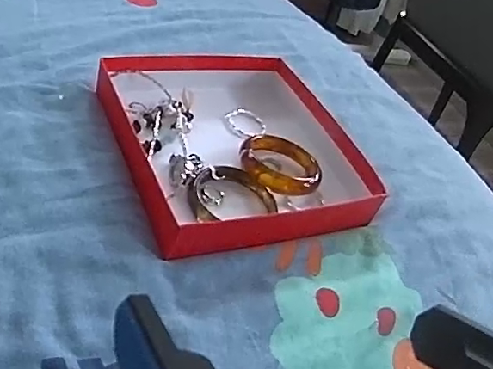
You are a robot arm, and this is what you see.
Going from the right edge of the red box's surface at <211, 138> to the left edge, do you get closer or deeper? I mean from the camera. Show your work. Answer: Normal (right, down, forward): x=0.33, y=-0.70, z=-0.63
Result: Closer
